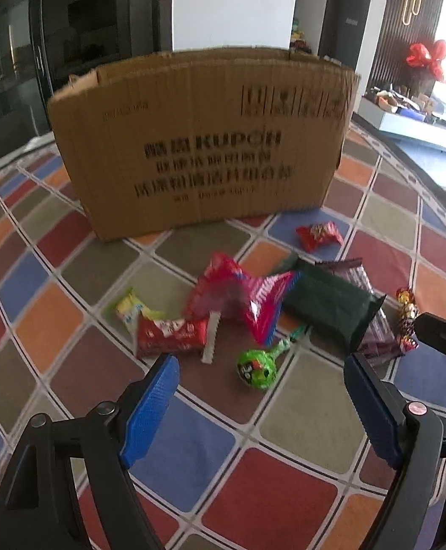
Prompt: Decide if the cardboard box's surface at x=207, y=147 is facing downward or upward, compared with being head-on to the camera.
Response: Down.

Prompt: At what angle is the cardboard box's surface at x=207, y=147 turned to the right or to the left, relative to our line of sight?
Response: 7° right.

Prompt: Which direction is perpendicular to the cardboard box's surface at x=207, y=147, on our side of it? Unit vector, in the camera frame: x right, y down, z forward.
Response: [0.17, 0.82, -0.55]

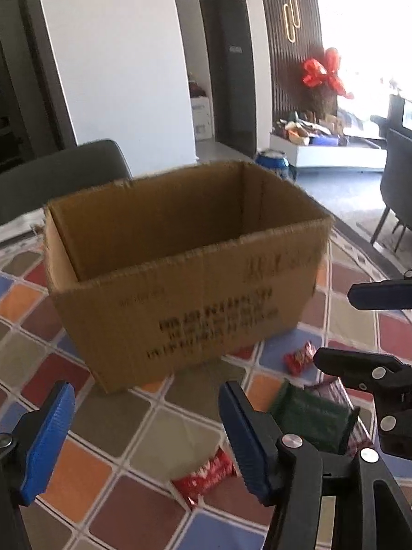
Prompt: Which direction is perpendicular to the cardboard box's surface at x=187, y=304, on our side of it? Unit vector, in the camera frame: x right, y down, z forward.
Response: [0.40, 0.63, -0.67]

